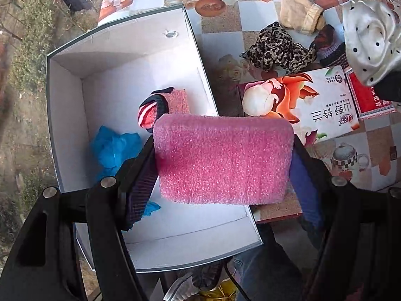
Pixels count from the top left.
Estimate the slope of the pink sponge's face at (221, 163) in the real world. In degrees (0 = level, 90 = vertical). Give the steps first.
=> Normal (right, down, forward): [-0.11, 0.39, -0.91]
Up: [-0.08, 0.02, -1.00]
Result: 22 deg.
